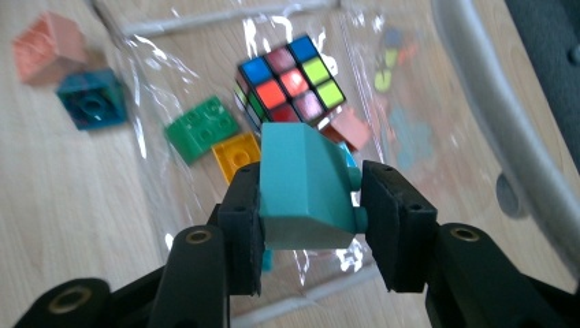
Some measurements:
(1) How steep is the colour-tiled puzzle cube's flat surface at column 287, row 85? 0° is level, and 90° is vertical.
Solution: 1 deg
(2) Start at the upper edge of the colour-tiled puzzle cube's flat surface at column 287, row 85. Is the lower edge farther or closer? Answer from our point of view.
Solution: closer
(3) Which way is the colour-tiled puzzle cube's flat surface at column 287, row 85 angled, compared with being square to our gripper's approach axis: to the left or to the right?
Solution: right
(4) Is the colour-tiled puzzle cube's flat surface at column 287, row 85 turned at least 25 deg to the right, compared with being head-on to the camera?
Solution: no
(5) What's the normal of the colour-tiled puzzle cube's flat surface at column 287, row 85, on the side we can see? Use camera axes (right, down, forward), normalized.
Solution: x=0.23, y=-0.12, z=-0.97
